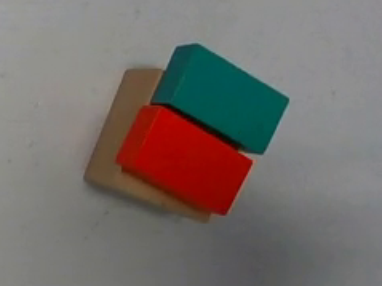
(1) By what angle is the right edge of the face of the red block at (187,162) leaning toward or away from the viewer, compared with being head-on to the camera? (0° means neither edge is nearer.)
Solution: Away from the viewer by 37°.
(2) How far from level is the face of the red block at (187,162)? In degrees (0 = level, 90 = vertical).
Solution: 1°.
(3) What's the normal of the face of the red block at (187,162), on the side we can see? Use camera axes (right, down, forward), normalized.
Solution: [0.60, 0.11, -0.79]
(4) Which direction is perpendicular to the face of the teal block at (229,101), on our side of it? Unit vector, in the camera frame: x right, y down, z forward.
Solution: [0.61, 0.08, -0.78]
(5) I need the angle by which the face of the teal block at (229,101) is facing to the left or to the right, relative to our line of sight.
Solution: To the right by 41°.
